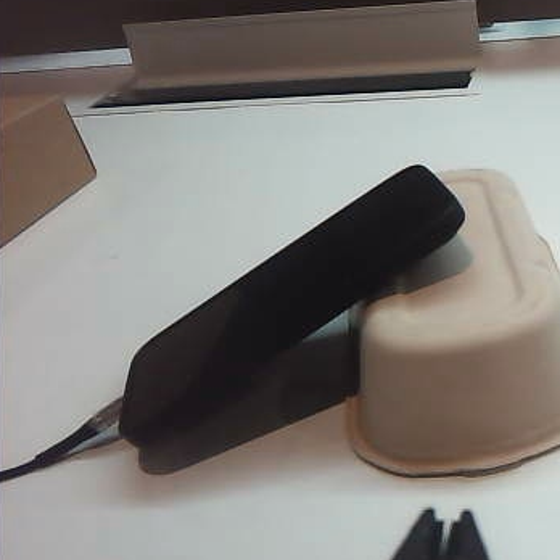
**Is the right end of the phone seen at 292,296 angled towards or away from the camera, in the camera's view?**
towards

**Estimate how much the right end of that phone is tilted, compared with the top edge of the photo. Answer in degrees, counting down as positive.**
-36

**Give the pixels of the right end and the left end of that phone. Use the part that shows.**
446,184 and 114,425

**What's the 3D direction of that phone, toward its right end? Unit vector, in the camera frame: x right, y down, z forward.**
x=0.79, y=-0.60, z=-0.16

